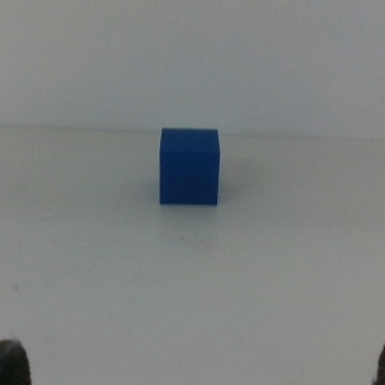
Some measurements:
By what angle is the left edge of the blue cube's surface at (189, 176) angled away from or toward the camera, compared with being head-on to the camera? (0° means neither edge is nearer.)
away from the camera by 1°
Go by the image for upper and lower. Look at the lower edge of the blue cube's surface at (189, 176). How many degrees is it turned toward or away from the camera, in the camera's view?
away from the camera by 32°
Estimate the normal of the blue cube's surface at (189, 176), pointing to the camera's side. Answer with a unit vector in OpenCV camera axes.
[-0.01, 0.56, -0.83]
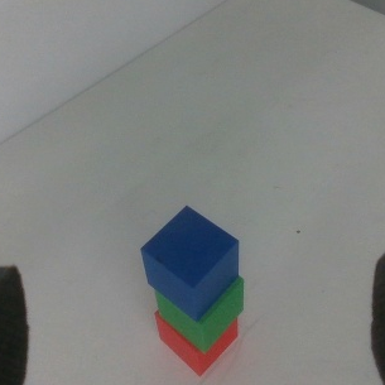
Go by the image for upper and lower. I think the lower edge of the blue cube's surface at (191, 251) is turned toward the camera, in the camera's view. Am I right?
yep
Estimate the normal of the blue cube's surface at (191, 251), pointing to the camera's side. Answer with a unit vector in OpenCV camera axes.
[-0.10, -0.52, -0.85]
